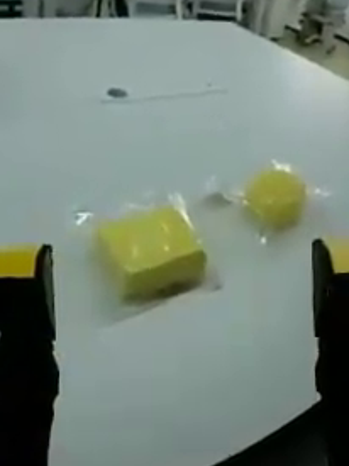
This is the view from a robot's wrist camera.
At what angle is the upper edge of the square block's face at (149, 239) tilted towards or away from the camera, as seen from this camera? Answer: 42 deg away from the camera
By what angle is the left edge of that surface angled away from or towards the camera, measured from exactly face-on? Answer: 8 deg towards the camera
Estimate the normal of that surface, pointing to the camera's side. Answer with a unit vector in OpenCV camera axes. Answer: [0.14, -0.68, -0.72]
